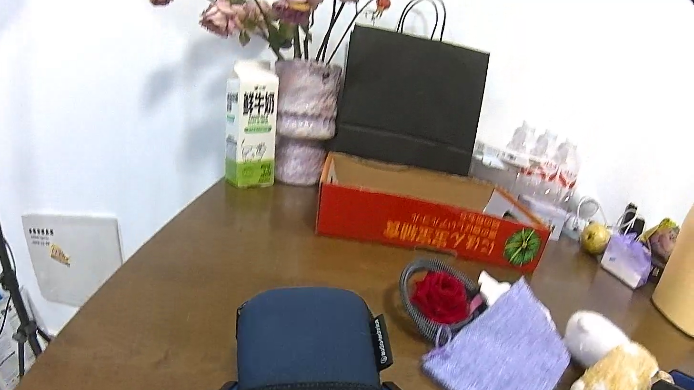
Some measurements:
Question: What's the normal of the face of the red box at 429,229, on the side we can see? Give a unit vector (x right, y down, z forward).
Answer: (-0.01, 0.32, -0.95)

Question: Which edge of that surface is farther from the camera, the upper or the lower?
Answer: the lower edge

